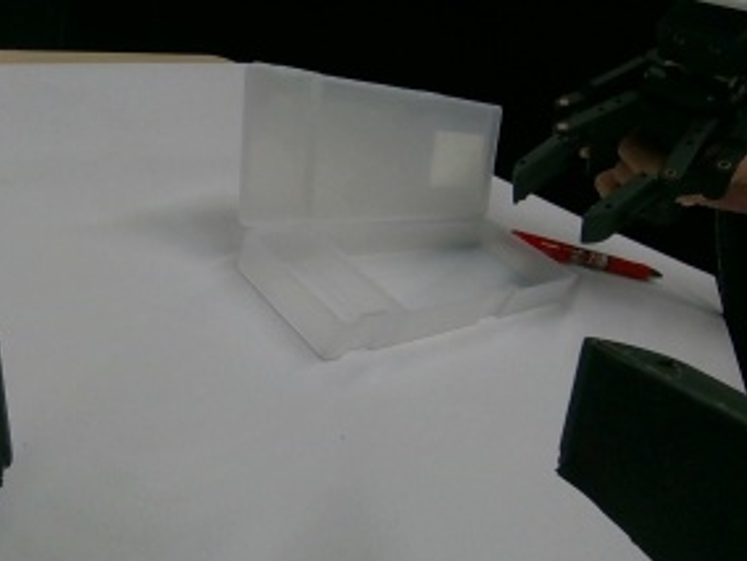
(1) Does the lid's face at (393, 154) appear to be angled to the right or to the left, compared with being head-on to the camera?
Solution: Right.
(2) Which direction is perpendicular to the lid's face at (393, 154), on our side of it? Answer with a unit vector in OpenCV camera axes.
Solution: [0.73, 0.25, -0.64]
